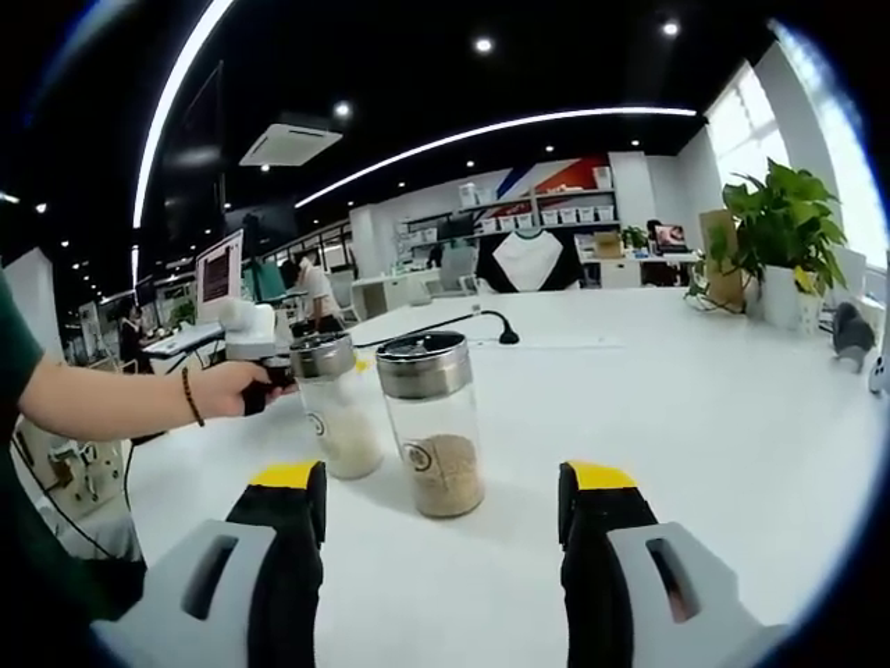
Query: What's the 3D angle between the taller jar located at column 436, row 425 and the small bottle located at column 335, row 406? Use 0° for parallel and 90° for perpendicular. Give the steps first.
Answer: Ends: upper column 422, row 333; lower column 451, row 516
Axis, lower to upper (right, down, forward): x=-0.12, y=-0.97, z=-0.23
Other ends: upper column 315, row 334; lower column 360, row 477
Other axis, lower to upper: x=-0.15, y=-0.96, z=-0.23
Result: 2°
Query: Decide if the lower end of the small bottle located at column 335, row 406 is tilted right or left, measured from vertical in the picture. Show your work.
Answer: Ends: lower column 360, row 477; upper column 315, row 334
Result: Right
